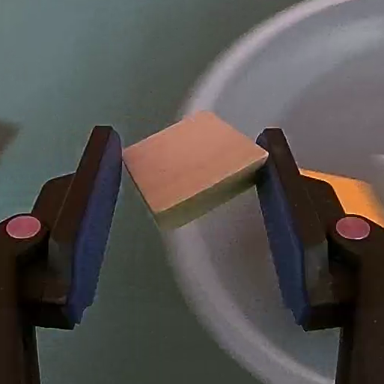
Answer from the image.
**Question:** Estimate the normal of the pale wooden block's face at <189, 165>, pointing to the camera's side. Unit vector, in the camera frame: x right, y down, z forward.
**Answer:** x=-0.31, y=-0.65, z=-0.69

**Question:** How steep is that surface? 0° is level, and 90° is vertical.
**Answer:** 10 degrees.

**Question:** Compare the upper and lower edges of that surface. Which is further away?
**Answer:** The upper edge.

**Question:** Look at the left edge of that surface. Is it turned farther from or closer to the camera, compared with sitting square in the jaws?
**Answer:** Farther from the camera.

